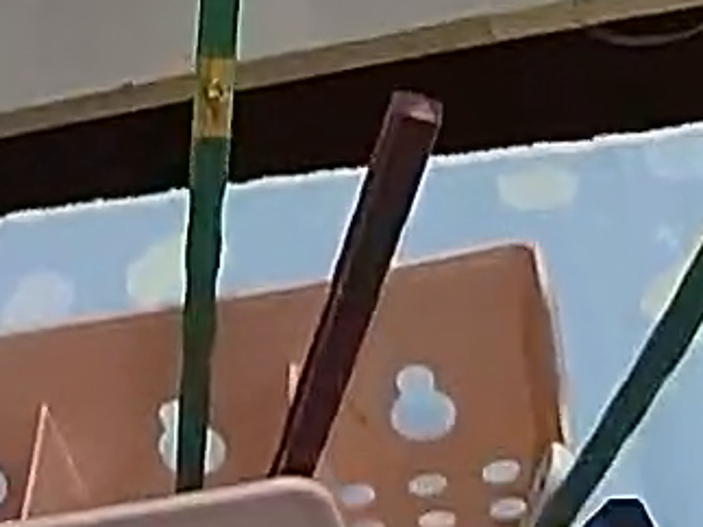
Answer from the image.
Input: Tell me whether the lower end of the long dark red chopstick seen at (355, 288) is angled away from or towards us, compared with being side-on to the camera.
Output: Away
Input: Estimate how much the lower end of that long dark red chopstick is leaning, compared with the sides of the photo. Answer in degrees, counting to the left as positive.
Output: 19
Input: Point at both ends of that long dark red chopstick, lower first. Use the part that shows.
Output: (288, 479) and (421, 96)
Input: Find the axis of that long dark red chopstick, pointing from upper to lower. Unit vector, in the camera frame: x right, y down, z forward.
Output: (-0.26, 0.77, 0.58)
